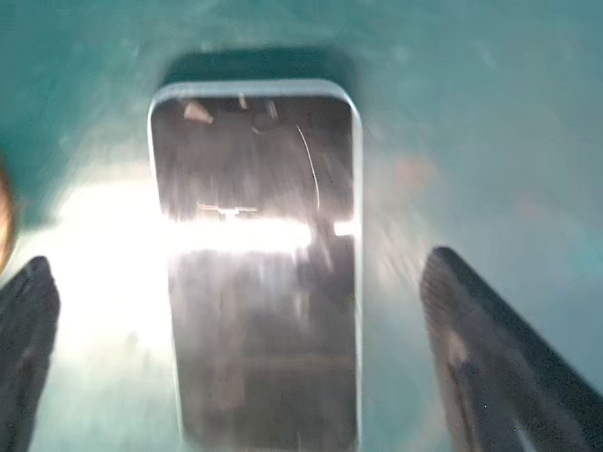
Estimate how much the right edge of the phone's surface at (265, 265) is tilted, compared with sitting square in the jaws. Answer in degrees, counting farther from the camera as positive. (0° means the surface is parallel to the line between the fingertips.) -7
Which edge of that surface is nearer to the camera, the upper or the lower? the upper edge
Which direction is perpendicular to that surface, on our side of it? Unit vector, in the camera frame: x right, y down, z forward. x=0.02, y=0.58, z=-0.81
